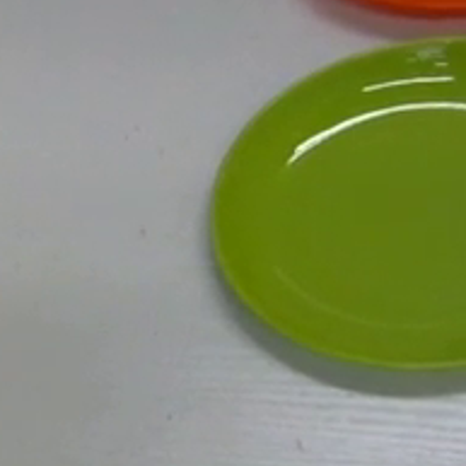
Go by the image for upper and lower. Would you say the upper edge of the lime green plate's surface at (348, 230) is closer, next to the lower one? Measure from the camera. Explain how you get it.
Normal (right, down, forward): [-0.05, -0.46, -0.89]
Result: Nope.
